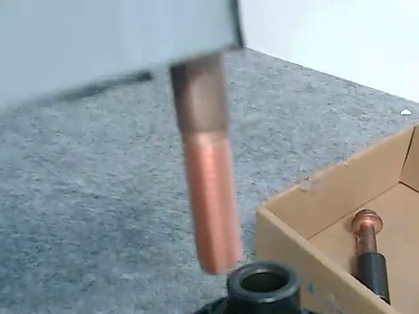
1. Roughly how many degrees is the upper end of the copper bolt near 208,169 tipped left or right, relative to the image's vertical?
left by 8 degrees
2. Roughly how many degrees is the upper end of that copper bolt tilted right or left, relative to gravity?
left by 2 degrees
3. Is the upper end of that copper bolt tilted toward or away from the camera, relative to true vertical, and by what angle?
away from the camera by 18 degrees
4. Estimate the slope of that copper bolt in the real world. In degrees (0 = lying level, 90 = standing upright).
71 degrees
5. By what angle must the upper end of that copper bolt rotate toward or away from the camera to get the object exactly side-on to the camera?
turn it away from the camera by 17 degrees
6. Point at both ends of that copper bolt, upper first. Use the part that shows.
193,56 and 222,272
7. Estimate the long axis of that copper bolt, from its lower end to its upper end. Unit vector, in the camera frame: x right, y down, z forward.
[-0.11, -0.96, -0.25]
